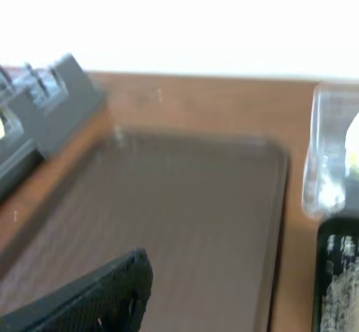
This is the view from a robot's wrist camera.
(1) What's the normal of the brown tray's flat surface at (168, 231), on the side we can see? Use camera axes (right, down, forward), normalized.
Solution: [-0.26, -0.67, -0.69]
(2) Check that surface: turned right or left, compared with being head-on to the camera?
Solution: Left.
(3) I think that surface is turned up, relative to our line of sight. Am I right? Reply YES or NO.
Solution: YES
